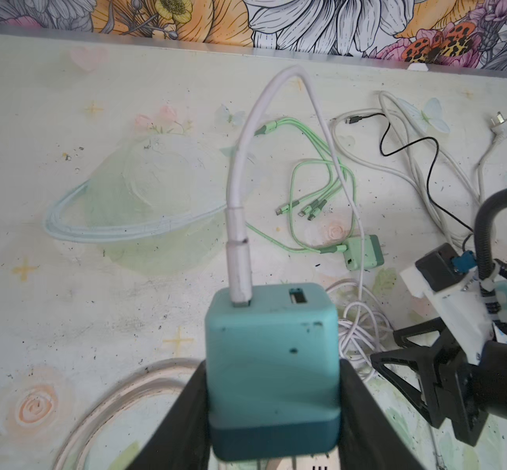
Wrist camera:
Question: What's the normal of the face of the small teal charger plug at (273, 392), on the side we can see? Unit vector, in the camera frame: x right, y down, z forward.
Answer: x=-0.06, y=0.15, z=-0.99

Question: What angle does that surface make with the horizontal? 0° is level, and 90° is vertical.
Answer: 29°

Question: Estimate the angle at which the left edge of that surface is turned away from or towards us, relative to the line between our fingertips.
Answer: towards by 1°

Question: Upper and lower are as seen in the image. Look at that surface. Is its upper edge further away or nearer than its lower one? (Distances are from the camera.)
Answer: nearer

